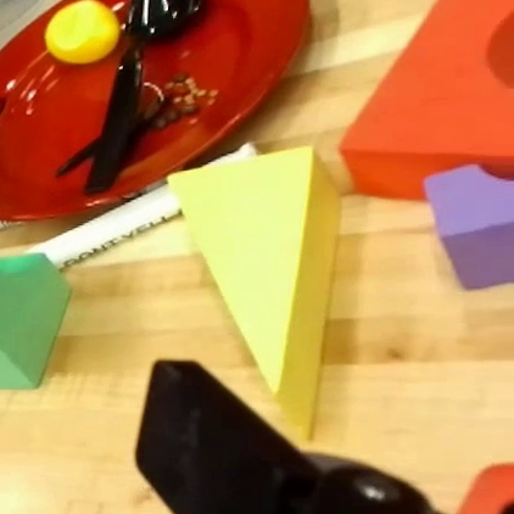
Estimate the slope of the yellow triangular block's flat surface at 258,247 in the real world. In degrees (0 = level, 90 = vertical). 2°.
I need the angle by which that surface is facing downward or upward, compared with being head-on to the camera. Upward by 40°.
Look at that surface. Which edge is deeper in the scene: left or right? The left edge.
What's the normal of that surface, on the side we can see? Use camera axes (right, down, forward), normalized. (-0.37, -0.59, -0.72)
